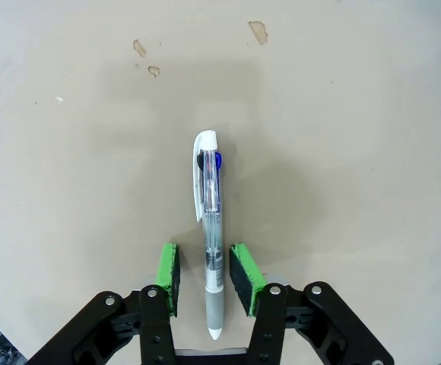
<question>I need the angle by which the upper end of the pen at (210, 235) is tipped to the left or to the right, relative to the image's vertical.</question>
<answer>Left by 5°.</answer>
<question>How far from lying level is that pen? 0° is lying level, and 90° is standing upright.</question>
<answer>3°.</answer>
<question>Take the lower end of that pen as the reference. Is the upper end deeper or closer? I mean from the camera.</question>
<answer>Closer.</answer>
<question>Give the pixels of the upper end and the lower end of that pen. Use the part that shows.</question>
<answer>(201, 130) and (218, 339)</answer>
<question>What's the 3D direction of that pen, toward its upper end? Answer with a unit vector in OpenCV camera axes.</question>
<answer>(-0.07, -0.96, -0.27)</answer>
